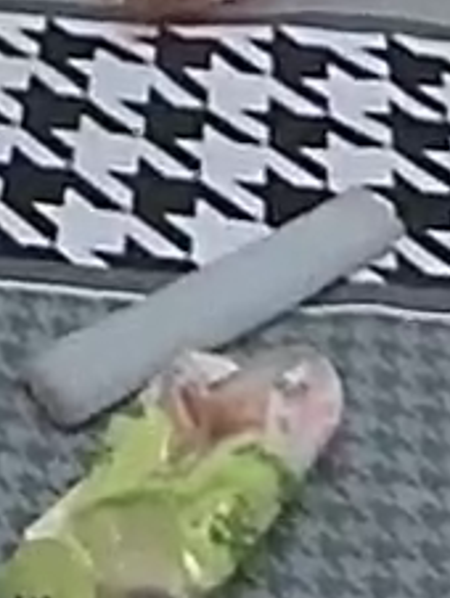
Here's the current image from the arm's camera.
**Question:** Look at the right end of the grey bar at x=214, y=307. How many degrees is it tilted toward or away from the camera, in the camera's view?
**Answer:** 31 degrees away from the camera

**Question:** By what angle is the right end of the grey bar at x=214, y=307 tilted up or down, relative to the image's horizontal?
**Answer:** 27 degrees up

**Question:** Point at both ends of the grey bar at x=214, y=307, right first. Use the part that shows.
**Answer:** x=394, y=210 and x=29, y=397

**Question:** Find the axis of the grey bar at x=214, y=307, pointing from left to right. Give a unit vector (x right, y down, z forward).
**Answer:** x=0.77, y=-0.39, z=0.51

